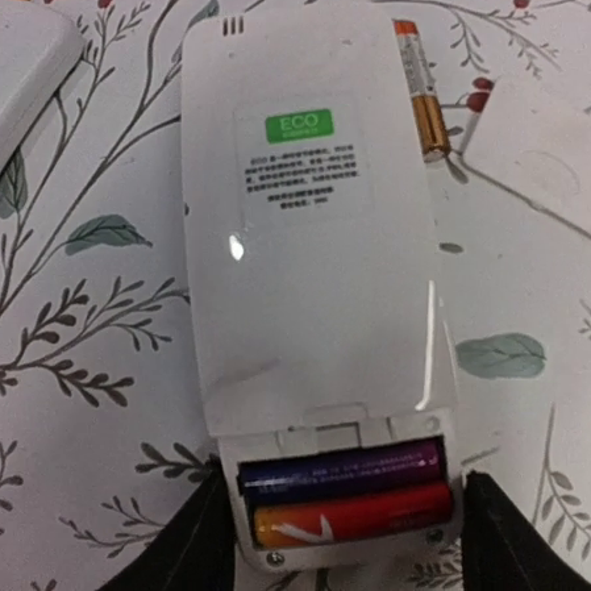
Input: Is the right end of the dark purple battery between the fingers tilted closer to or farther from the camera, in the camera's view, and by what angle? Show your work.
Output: Ends: right 444,455; left 239,488
Axis, left to right (right, down, forward): [0.99, -0.15, -0.05]
Result: 1 deg closer to the camera.
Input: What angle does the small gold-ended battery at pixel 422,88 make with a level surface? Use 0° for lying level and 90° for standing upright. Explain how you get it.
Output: Ends: lower 439,159; upper 403,18
Axis, upper to lower (right, down, forward): [0.13, 0.98, -0.14]
Up: [-0.08, -0.13, -0.99]
Result: 0 deg.
